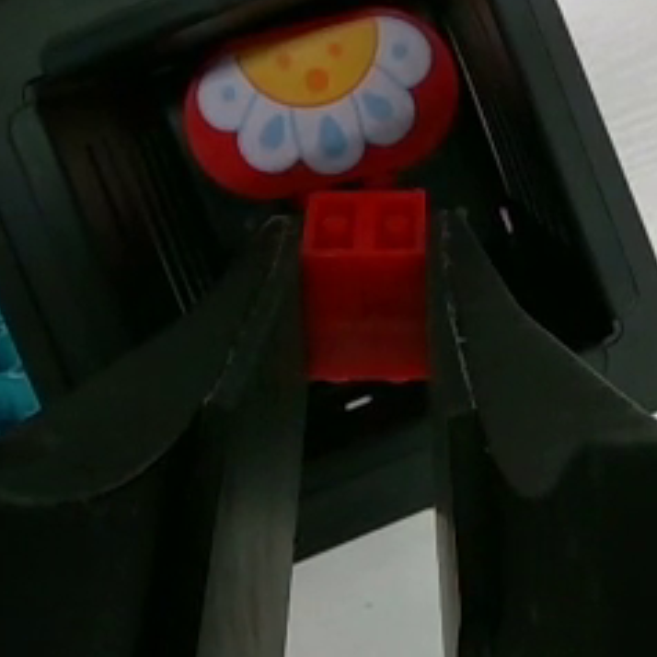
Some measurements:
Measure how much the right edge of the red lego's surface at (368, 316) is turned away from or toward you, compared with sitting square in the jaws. 7 deg away
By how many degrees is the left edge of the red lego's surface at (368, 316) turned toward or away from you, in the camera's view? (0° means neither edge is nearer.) 6 deg toward
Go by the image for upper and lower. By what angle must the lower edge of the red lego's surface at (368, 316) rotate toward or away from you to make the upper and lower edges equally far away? turn it 28 deg toward me
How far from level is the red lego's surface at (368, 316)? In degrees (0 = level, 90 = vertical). 14 deg
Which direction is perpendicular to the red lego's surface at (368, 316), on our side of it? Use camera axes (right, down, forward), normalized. [0.06, 0.48, -0.88]
